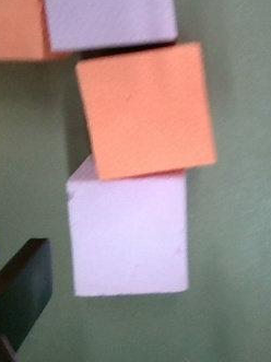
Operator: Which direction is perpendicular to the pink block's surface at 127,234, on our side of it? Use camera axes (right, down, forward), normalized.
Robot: x=-0.10, y=0.26, z=-0.96
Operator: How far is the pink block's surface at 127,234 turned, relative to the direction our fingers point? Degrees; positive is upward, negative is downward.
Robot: 0
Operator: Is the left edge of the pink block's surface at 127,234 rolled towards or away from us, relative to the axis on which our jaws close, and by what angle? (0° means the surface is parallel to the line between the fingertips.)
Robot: 3° towards us
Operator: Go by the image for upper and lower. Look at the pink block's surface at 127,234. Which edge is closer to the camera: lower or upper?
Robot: the upper edge
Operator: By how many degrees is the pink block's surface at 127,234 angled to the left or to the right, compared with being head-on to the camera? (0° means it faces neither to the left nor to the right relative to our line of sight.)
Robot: 7° to the left
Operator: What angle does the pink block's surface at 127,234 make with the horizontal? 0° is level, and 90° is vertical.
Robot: 4°
